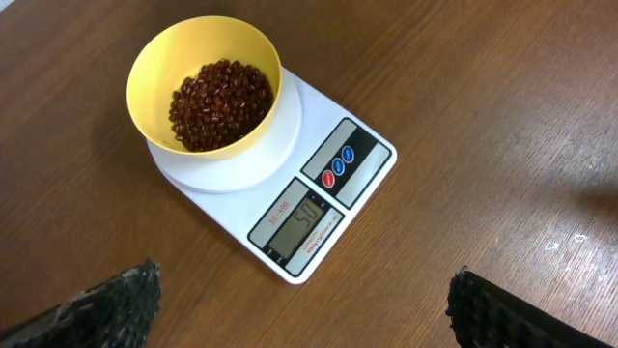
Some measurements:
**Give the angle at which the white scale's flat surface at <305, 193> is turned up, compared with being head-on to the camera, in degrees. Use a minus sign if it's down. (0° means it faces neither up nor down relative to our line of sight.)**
9

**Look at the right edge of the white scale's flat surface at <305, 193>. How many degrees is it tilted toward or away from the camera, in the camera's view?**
away from the camera by 1 degree

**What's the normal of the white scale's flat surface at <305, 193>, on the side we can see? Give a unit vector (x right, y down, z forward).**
(0.03, -0.21, -0.98)

